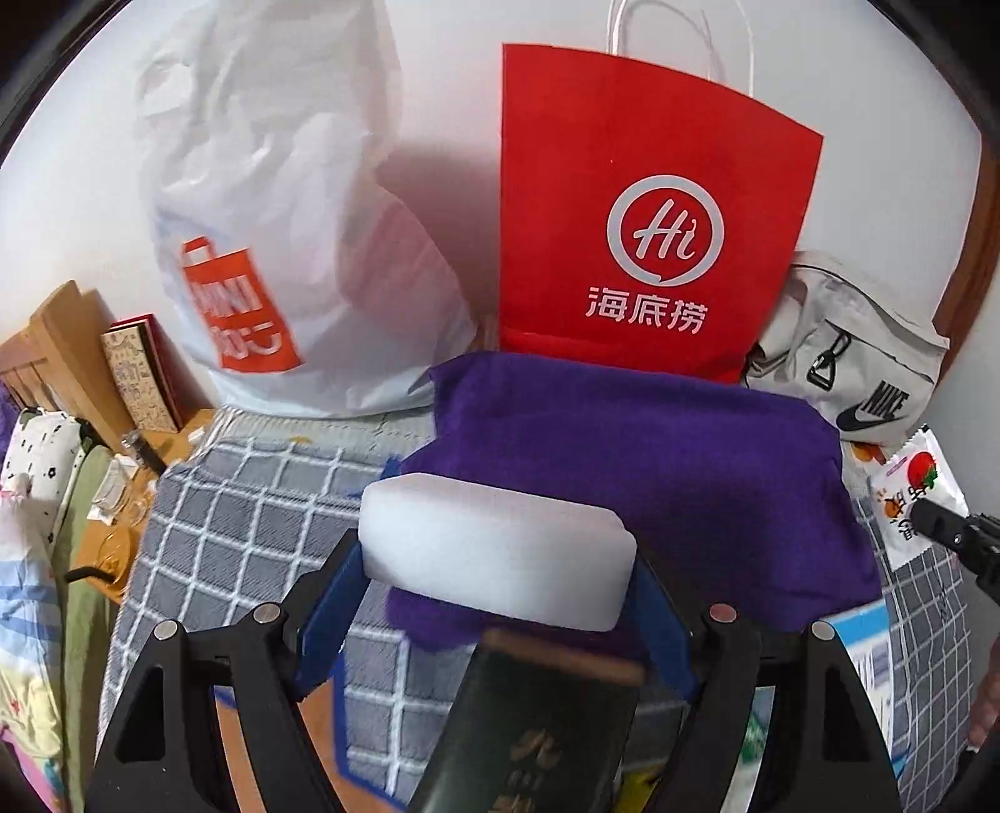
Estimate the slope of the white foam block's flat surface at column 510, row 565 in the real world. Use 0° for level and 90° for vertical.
41°
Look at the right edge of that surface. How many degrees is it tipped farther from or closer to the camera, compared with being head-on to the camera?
3° closer to the camera
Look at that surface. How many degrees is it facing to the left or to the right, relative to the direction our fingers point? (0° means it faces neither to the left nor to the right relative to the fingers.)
6° to the left
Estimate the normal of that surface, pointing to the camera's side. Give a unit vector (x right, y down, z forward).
[-0.08, -0.01, -1.00]
